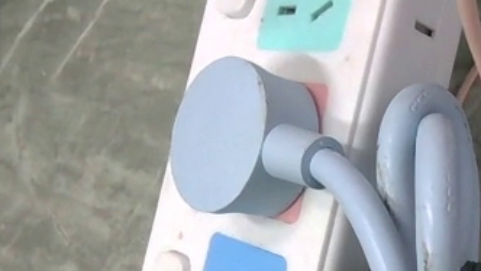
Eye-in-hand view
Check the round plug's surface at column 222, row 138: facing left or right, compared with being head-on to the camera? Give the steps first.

Normal (right, down, forward): x=-0.74, y=-0.18, z=-0.65
Result: left

